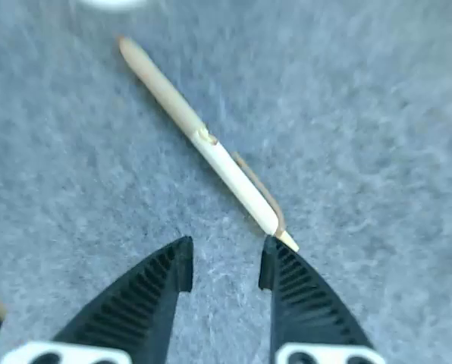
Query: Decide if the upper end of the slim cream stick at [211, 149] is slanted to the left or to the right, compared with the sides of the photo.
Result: left
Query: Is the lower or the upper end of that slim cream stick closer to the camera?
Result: lower
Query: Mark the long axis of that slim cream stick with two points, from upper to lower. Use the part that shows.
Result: [120, 38] and [295, 252]
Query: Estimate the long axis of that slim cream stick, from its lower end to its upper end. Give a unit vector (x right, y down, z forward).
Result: (-0.63, -0.77, 0.12)
